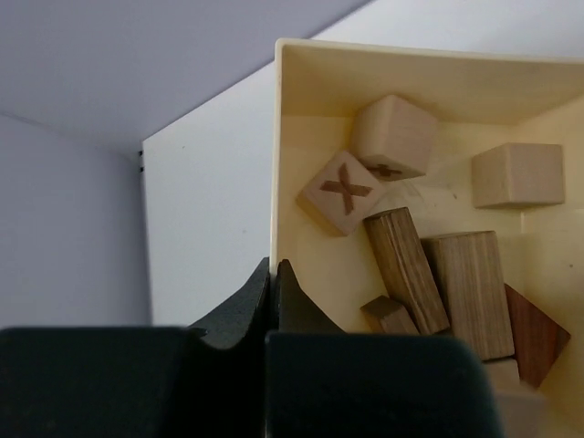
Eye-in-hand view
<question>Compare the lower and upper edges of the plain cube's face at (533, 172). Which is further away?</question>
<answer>the upper edge</answer>
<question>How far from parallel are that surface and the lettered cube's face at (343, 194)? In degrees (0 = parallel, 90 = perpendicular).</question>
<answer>2°</answer>
